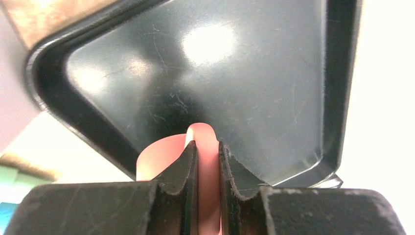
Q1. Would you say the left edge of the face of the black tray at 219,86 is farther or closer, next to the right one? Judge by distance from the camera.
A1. closer

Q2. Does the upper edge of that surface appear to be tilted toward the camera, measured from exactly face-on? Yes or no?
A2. yes

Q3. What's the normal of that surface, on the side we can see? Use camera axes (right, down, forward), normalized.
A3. (0.25, 0.62, -0.74)

